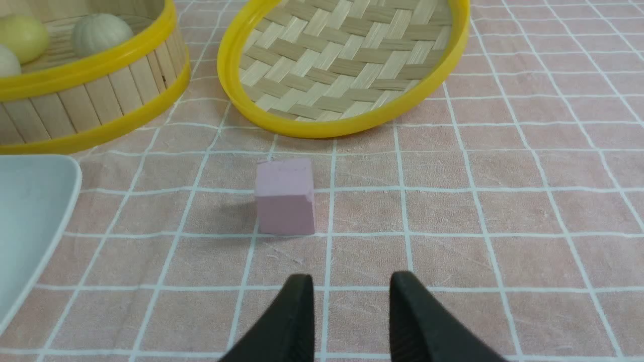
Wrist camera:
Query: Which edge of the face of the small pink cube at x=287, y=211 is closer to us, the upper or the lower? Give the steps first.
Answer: Normal (right, down, forward): (-0.05, 0.66, -0.75)
Result: Upper
